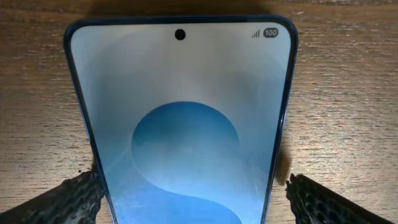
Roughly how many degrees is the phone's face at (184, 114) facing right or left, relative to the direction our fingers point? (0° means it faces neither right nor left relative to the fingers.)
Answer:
Right by 2°.
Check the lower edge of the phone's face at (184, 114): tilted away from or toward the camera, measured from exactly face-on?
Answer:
Away.
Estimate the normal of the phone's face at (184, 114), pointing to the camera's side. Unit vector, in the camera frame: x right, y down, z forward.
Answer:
[0.03, 0.41, -0.91]
